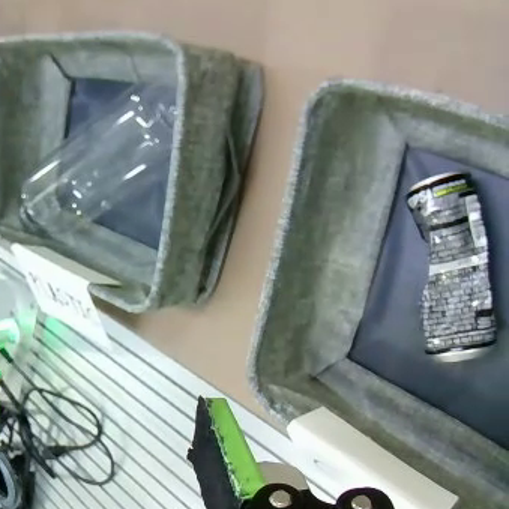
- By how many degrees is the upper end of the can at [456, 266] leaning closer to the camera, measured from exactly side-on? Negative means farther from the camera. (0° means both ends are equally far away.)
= 3
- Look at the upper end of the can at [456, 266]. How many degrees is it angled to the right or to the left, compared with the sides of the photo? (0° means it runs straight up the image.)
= to the left by 5 degrees
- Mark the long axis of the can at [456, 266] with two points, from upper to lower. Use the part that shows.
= [445, 173] and [461, 359]
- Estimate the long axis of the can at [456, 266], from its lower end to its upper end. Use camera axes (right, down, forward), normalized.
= x=-0.11, y=-0.99, z=0.00
